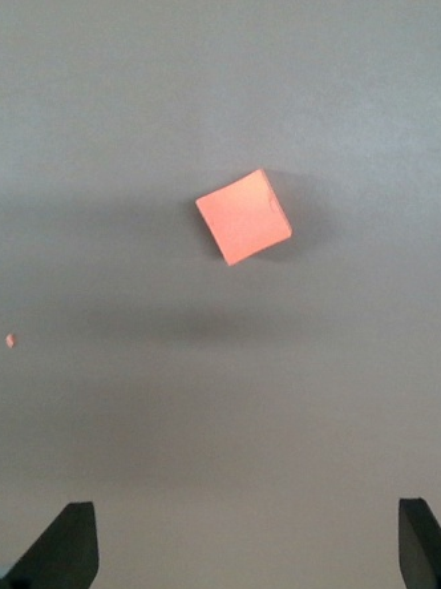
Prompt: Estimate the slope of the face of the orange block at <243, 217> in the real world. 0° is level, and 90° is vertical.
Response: 4 degrees

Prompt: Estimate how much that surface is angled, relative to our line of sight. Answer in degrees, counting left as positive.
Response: 12

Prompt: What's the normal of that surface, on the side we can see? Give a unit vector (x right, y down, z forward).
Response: (-0.24, 0.20, -0.95)

